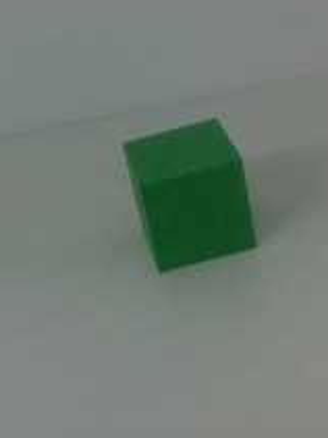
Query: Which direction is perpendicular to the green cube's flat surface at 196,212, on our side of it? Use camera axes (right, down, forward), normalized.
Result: (0.20, 0.54, -0.81)
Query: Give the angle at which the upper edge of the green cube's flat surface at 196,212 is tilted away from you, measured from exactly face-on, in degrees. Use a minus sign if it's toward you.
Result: -34
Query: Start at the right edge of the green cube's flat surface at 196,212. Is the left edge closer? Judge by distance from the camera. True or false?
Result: true
